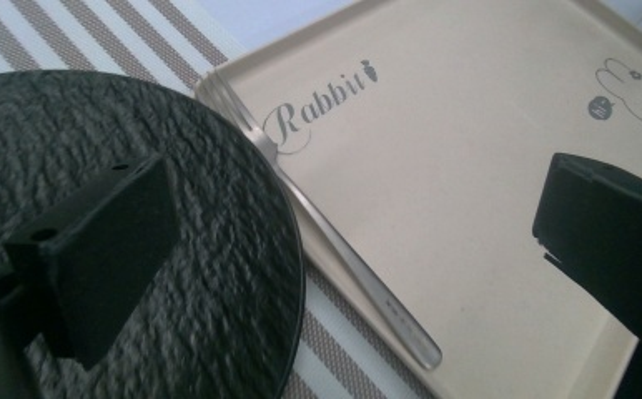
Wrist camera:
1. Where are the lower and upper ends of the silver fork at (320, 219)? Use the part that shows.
(435, 366) and (208, 76)
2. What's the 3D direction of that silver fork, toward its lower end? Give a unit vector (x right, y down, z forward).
[0.60, 0.76, -0.25]
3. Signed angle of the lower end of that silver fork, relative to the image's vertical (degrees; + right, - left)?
38
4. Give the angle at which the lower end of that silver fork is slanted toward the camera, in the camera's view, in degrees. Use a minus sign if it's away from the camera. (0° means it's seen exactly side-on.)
15
